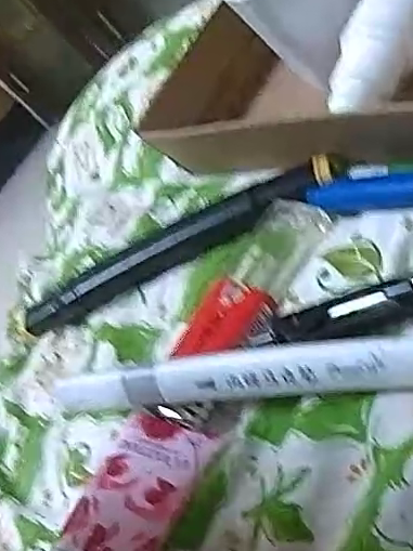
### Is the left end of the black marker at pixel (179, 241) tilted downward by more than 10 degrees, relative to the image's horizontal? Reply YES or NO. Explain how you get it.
Ends: left (28, 332); right (339, 166)
Result: YES

